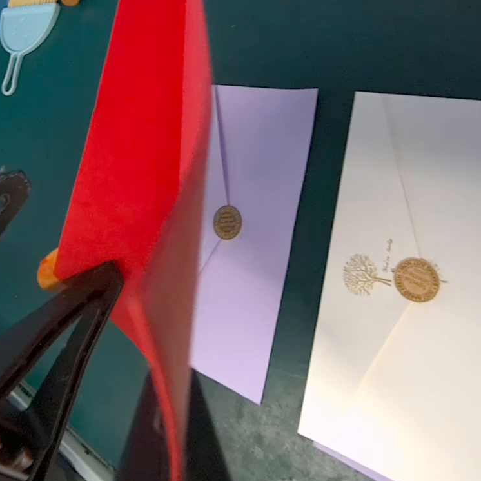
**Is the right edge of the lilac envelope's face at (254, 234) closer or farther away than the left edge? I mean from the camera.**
Closer

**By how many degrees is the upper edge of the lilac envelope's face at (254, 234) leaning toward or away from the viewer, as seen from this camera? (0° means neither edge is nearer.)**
Away from the viewer by 6 deg

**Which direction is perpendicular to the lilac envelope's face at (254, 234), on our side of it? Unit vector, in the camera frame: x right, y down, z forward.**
[-0.40, -0.09, -0.91]

